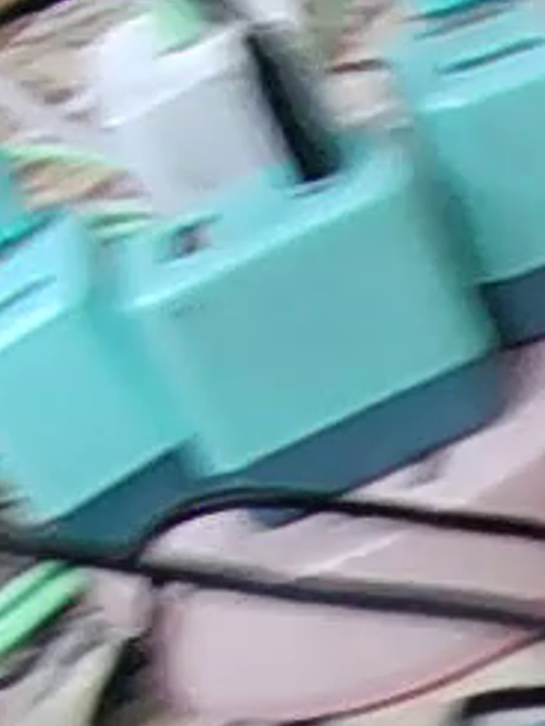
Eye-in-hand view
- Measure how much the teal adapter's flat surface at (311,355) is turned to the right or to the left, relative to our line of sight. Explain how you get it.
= Normal (right, down, forward): x=0.14, y=0.46, z=-0.88
Result: 10 degrees right
